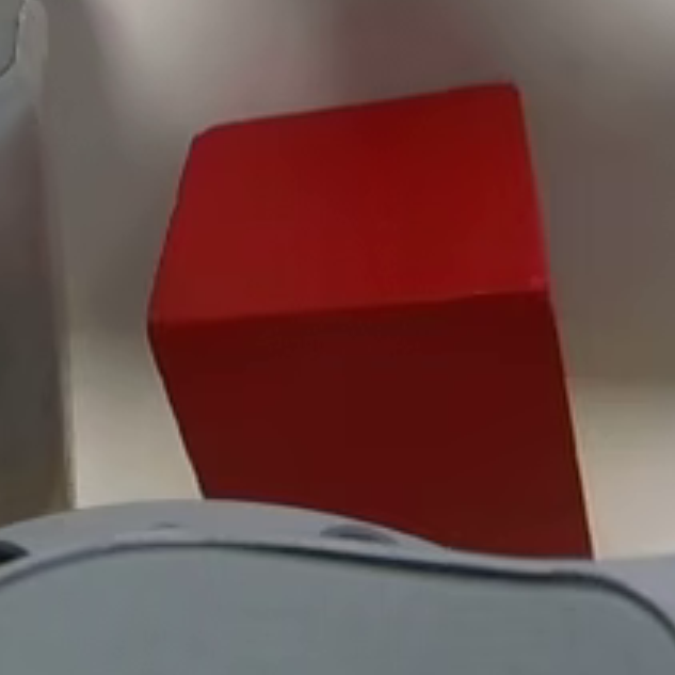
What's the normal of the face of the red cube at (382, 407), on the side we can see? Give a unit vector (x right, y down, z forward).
(0.00, 0.61, -0.80)
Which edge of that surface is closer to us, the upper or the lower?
the upper edge
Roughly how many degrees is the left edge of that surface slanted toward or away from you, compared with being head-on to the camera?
2° toward me
